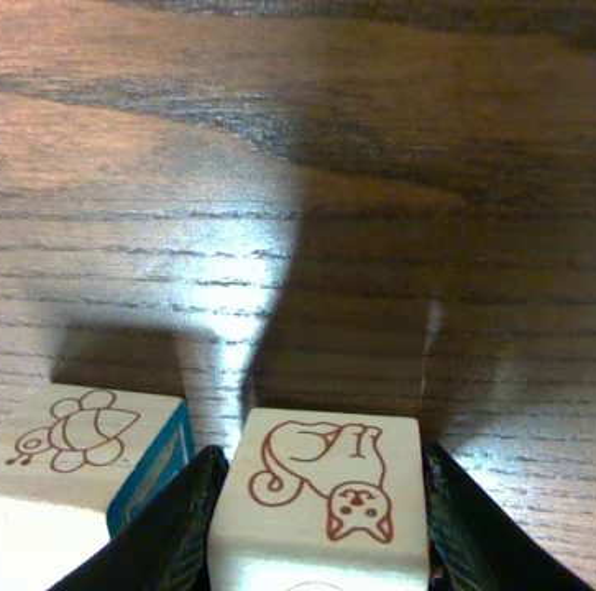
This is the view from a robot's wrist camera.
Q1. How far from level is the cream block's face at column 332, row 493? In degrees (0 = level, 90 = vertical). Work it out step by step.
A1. Normal (right, down, forward): x=-0.02, y=-0.90, z=-0.43
Up: x=-0.21, y=0.42, z=-0.88
Result: 90°

